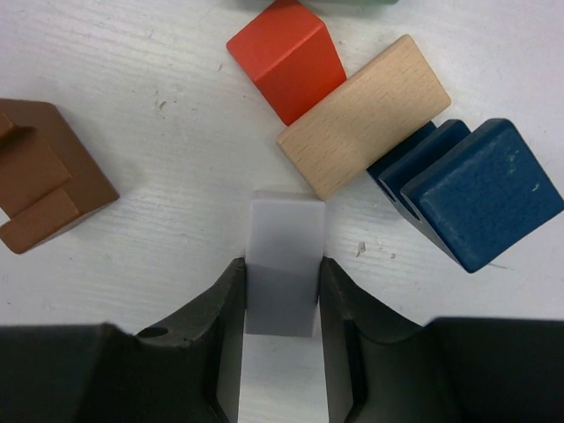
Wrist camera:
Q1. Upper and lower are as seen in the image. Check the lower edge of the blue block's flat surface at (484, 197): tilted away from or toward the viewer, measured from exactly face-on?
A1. Away

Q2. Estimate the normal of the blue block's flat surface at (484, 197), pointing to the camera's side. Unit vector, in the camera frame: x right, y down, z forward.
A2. x=-0.04, y=0.24, z=-0.97

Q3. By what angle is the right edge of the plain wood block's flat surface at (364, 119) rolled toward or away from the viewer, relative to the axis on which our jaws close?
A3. 0°

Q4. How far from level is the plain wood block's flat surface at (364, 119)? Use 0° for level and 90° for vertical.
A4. 2°

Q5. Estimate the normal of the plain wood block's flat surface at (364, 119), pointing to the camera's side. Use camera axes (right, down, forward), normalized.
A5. x=-0.02, y=0.23, z=-0.97

